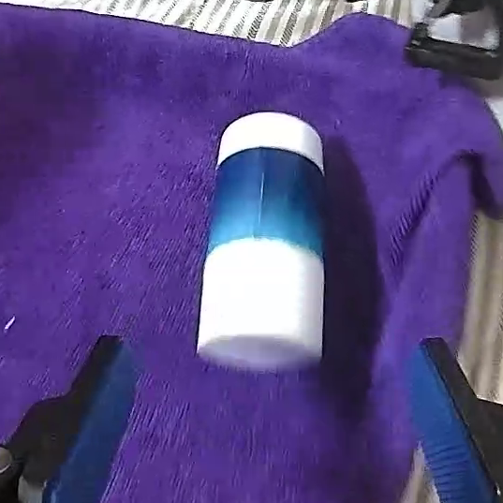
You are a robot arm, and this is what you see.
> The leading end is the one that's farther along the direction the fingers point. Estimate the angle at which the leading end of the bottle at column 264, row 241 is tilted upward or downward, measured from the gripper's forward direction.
Upward by 45°.
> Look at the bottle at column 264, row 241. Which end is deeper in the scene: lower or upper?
The upper end.
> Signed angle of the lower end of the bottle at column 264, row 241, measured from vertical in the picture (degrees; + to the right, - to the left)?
-2
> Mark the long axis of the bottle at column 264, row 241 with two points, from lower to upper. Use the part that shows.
column 260, row 371 and column 268, row 112
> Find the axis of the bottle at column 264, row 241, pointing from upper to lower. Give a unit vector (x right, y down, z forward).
[-0.04, 0.90, -0.43]
